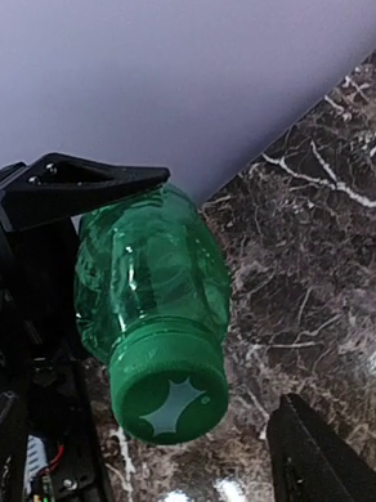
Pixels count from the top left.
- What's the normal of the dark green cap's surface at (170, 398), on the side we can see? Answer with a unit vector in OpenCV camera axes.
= [0.12, 0.33, -0.94]
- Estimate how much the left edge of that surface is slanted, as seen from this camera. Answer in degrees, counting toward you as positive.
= 5
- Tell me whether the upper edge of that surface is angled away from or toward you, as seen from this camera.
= Toward me.
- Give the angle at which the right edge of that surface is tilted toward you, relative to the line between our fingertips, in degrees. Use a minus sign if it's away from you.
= -2
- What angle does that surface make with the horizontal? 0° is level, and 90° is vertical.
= 67°.
